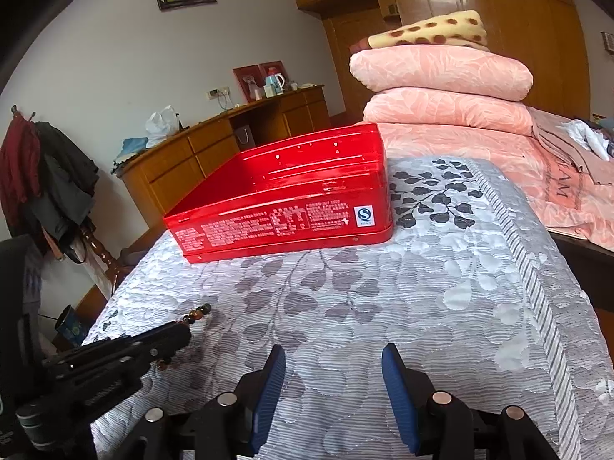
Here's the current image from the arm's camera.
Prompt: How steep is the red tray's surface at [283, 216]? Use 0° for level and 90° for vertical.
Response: 89 degrees

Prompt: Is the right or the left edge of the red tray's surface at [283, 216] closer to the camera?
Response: Right

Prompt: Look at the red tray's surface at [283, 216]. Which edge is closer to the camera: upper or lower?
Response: Upper

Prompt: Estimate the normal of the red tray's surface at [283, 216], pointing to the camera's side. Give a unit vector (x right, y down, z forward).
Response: [-0.21, 0.55, -0.81]

